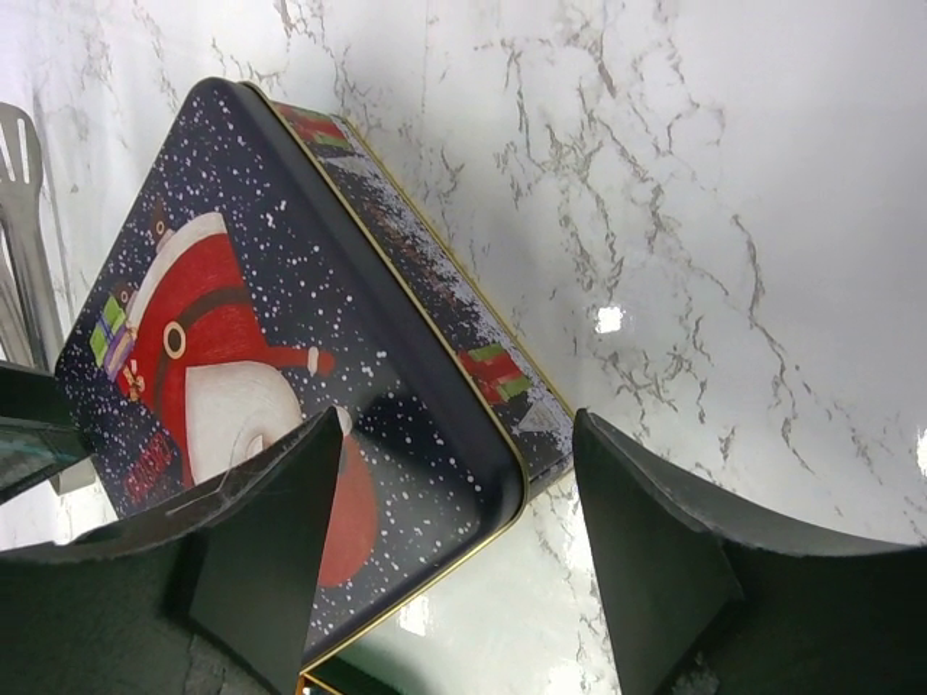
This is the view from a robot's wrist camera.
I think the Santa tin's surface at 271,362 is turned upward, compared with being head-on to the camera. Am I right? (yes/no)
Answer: no
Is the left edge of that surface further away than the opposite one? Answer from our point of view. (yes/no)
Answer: yes
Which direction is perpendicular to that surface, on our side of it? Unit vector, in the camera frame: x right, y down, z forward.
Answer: [-0.52, 0.09, -0.85]
